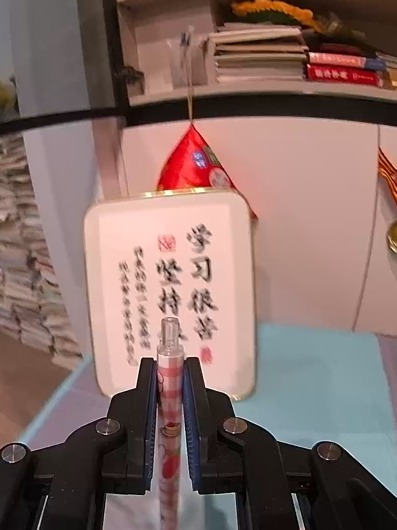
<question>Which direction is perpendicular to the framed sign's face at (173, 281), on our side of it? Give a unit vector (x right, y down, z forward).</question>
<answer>(-0.03, 0.01, -1.00)</answer>
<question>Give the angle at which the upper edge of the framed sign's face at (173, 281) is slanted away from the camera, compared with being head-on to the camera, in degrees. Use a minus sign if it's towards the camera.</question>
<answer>-4</answer>
